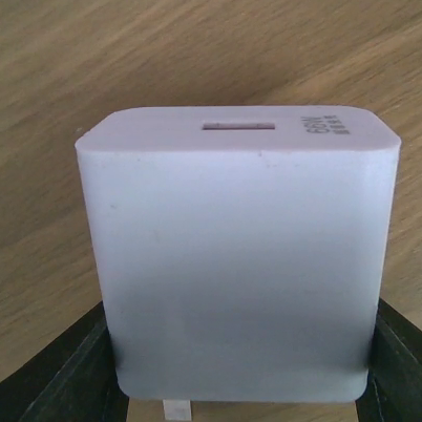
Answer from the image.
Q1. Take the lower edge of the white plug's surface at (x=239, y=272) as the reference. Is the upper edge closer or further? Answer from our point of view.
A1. closer

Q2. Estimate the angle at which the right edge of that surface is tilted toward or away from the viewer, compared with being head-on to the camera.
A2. toward by 3°

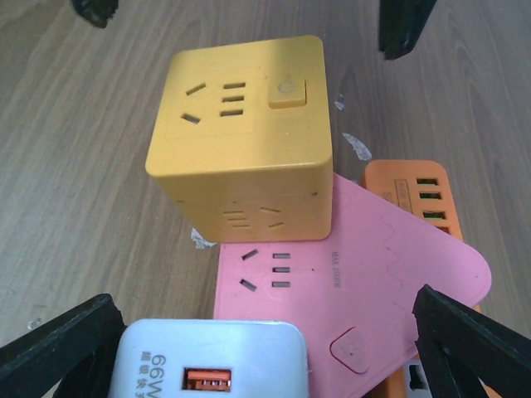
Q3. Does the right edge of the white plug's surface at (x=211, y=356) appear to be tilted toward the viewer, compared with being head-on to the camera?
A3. yes

